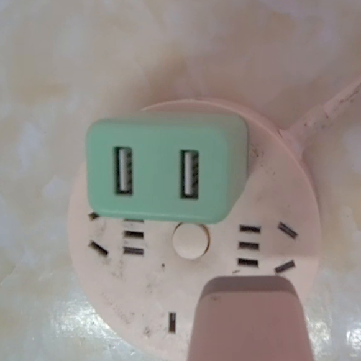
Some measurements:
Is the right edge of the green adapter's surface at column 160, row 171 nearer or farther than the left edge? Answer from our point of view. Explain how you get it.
Normal (right, down, forward): x=-0.26, y=0.20, z=-0.94
Result: Nearer.
